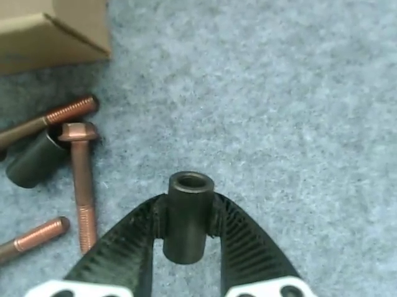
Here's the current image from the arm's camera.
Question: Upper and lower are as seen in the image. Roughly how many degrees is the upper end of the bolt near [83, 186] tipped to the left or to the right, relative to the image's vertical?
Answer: left by 6°

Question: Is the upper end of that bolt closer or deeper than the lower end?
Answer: closer

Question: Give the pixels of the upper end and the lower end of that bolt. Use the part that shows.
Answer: [76, 122] and [90, 252]

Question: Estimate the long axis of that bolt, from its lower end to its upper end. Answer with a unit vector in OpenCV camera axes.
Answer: x=-0.03, y=-0.98, z=-0.17

